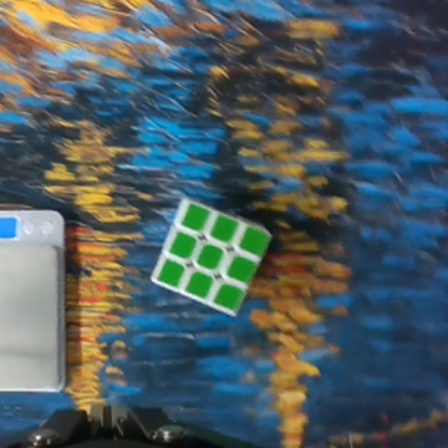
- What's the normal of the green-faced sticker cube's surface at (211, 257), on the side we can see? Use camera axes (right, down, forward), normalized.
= [0.17, 0.22, -0.96]
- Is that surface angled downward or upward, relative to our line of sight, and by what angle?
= Down by 16 degrees.
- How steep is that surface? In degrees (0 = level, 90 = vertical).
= 8 degrees.
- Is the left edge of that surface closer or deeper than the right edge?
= Closer.
